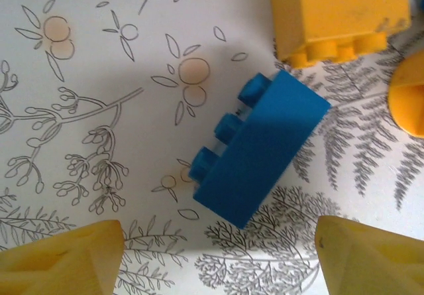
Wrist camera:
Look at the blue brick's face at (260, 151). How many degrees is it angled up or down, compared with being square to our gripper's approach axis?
up by 20°

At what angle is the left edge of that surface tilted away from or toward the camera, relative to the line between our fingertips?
toward by 1°

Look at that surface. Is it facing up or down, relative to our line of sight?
down

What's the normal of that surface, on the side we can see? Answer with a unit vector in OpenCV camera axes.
x=-0.01, y=0.15, z=-0.99

